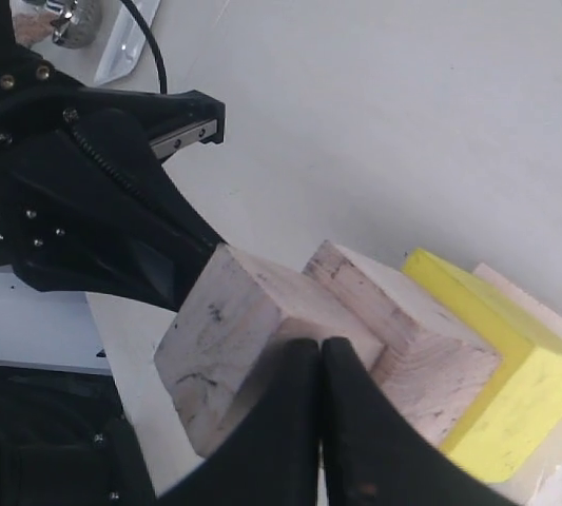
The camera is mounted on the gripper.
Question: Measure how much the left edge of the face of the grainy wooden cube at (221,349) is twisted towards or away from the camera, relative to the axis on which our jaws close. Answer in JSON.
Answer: {"direction": "away", "degrees": 44}

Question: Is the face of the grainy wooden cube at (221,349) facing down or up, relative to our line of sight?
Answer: Up

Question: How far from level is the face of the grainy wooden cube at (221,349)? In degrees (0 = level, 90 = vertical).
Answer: 3°

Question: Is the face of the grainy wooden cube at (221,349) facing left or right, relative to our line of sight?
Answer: Left

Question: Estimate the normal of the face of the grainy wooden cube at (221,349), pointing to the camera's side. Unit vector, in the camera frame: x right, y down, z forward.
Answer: [-0.72, -0.22, -0.66]

